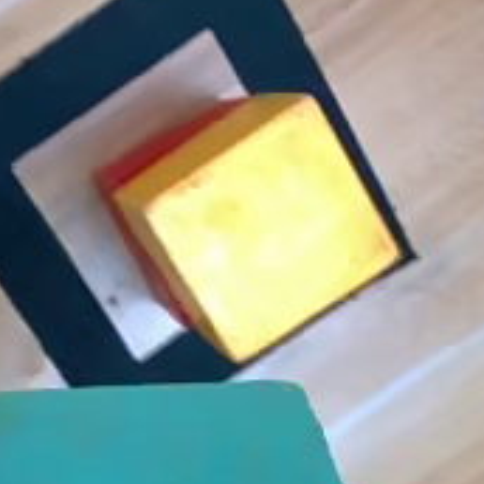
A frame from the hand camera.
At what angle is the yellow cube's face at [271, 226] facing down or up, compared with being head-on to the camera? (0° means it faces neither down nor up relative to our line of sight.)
4 degrees down

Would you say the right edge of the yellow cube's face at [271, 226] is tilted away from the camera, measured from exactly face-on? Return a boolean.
True

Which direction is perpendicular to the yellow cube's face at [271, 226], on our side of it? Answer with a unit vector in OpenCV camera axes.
x=0.24, y=0.09, z=-0.97

